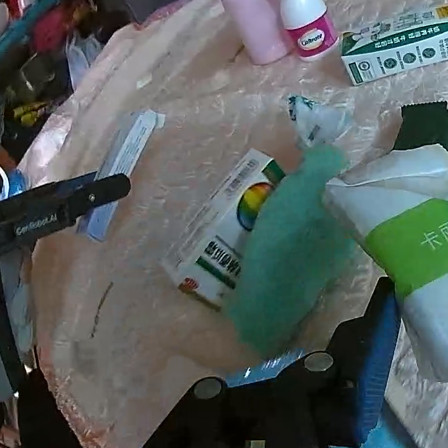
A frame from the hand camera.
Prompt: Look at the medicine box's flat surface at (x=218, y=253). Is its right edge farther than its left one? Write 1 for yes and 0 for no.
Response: 1

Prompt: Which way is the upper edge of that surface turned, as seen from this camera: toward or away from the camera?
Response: Toward

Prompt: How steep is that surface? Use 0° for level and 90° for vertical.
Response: 88°

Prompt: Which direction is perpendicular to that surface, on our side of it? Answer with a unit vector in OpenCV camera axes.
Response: [0.45, 0.38, -0.81]

